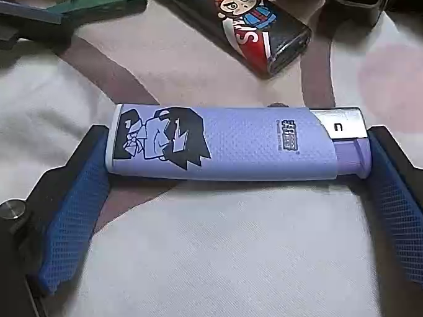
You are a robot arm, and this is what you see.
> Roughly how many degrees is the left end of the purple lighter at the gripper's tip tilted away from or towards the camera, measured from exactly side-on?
0 deg
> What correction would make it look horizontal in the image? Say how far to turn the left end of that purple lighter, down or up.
Turn it 1 deg down
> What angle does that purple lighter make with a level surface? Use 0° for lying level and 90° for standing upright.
1 deg
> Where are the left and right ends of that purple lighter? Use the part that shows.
column 106, row 137 and column 370, row 144
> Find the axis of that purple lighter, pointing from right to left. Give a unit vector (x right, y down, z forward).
x=-1.00, y=-0.04, z=0.07
